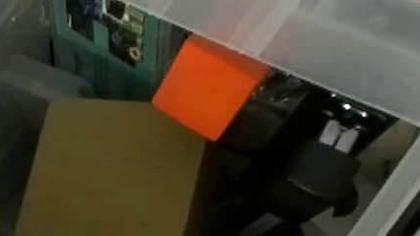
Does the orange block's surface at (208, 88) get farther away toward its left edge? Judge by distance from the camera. yes
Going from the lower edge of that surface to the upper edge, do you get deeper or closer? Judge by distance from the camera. closer
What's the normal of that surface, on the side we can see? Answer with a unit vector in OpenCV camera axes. (-0.32, 0.34, -0.88)
